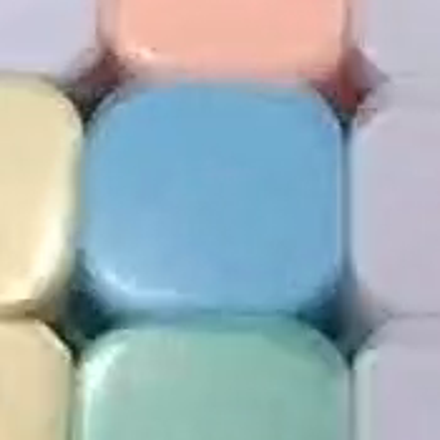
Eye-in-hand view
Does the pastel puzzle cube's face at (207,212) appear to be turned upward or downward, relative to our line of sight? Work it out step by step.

Normal (right, down, forward): [-0.01, -0.33, -0.94]
Result: Up.

